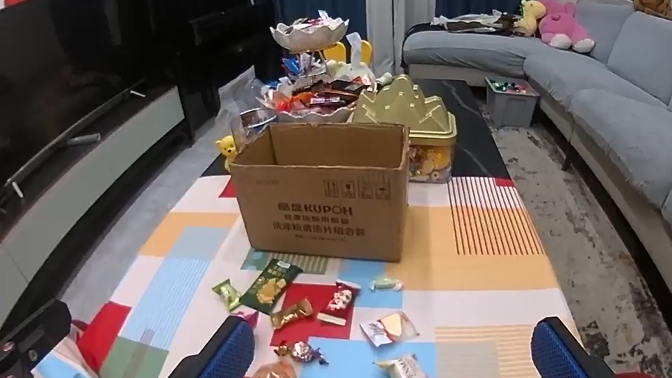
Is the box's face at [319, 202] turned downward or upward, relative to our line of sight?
downward
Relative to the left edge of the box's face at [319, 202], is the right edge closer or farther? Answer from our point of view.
closer
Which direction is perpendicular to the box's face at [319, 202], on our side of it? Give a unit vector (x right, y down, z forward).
[-0.23, 0.56, -0.80]
